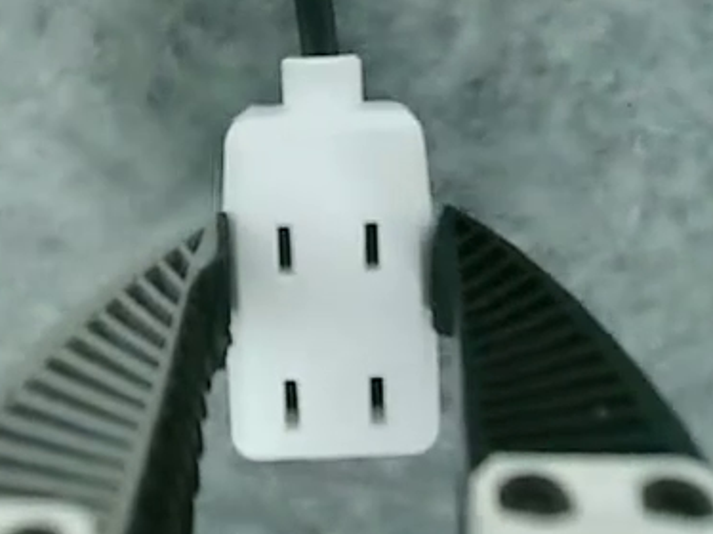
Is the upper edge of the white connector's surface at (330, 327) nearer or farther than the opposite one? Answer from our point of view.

Nearer.

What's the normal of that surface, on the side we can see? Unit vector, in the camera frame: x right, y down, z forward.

[0.02, 0.28, -0.96]

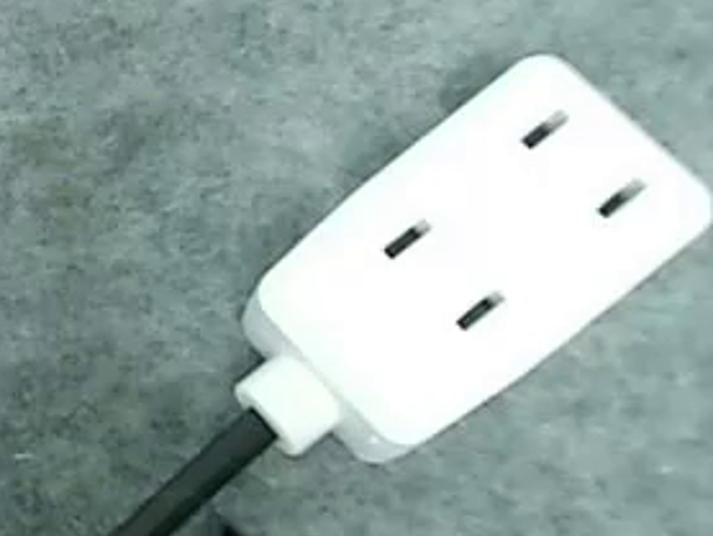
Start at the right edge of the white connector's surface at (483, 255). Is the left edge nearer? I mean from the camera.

Yes.

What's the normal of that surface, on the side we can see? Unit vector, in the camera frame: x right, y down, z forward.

[0.17, -0.32, -0.93]

